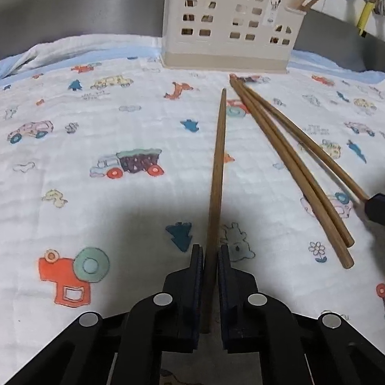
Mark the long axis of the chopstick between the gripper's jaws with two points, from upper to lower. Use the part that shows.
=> (224, 88) and (204, 332)
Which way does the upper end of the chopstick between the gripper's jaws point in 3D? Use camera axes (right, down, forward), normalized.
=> (0.12, -0.78, 0.62)
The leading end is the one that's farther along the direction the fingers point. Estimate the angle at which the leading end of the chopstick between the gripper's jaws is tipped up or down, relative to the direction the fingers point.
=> up by 36 degrees
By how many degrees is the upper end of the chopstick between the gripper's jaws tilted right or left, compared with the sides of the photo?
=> right by 5 degrees
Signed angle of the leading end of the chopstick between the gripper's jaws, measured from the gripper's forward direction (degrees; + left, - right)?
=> -6
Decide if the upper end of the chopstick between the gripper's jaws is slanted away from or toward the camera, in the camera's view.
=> away from the camera
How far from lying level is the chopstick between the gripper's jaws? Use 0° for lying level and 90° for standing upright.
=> 0 degrees
